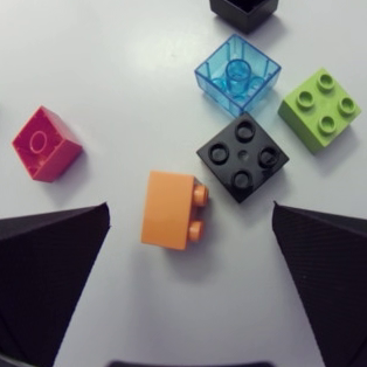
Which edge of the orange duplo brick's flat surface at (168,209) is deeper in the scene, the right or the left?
the left edge
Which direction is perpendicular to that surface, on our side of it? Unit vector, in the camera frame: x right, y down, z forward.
x=-0.15, y=-0.08, z=-0.99
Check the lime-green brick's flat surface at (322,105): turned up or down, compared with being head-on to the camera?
up
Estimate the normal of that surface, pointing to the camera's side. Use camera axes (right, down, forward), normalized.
x=-0.18, y=-0.09, z=-0.98
